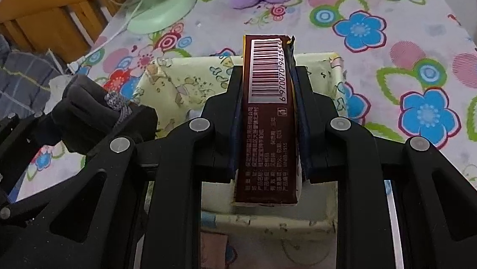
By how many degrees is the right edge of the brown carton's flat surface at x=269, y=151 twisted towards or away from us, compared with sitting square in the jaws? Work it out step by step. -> Normal (right, down, forward): (-0.13, -0.15, -0.98)
Line between the fingertips: (0.99, 0.03, -0.10)
Result: towards by 2°
